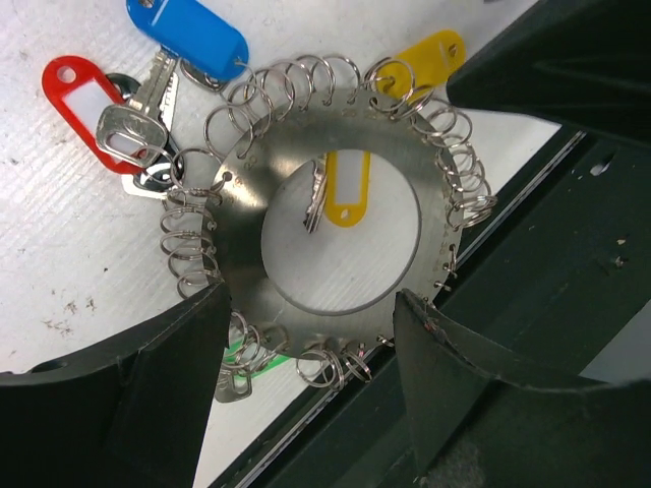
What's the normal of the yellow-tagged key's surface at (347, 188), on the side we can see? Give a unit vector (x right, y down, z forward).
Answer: [0.30, 0.25, -0.92]
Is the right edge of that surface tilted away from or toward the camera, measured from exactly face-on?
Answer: Away from the camera.
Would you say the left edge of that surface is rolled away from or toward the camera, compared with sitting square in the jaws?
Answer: Toward the camera.
